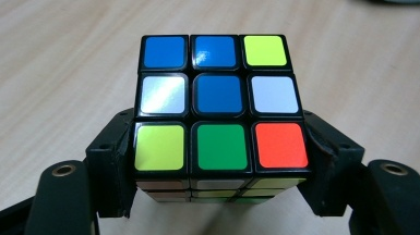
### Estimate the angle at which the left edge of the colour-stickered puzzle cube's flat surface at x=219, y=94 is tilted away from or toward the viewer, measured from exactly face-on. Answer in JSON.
{"direction": "toward", "degrees": 6}

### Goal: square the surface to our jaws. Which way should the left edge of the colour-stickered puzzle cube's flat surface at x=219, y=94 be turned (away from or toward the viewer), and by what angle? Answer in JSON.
{"turn": "none", "degrees": 0}

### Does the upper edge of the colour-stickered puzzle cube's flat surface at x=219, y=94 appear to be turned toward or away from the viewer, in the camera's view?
Away.

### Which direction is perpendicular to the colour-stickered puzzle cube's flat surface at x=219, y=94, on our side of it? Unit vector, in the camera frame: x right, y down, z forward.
(0.05, -0.45, -0.89)

